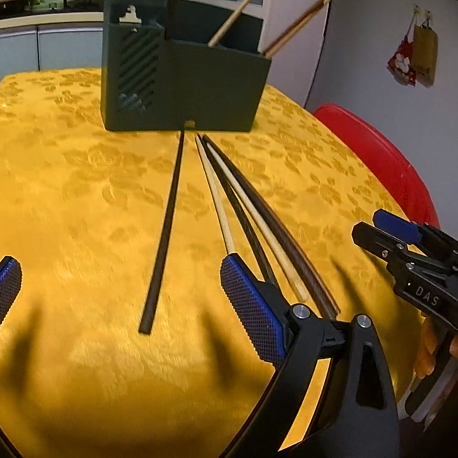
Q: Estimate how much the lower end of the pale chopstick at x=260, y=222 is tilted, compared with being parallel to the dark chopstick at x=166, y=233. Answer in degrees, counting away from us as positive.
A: 16
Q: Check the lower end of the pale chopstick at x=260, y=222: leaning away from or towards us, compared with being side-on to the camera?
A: Towards.
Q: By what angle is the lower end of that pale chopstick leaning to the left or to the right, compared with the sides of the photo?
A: 32° right.
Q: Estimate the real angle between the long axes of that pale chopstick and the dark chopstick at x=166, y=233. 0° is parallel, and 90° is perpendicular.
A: 25°.
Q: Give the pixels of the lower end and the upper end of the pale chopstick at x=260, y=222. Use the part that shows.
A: x=305, y=302 and x=207, y=146
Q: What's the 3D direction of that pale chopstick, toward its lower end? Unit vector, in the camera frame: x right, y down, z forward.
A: [0.43, 0.76, -0.49]
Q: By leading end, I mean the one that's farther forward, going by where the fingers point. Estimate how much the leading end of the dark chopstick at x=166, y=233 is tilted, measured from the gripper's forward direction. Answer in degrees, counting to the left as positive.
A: -17
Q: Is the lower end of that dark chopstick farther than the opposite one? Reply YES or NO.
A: NO
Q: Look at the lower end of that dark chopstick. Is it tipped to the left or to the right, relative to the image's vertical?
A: Left.
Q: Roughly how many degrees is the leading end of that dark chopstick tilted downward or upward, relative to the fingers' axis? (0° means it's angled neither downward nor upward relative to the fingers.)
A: 25° up.
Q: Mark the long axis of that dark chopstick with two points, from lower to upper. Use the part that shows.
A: x=143, y=334 and x=182, y=130
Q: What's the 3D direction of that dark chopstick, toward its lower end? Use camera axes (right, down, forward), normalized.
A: [0.04, 0.73, -0.68]
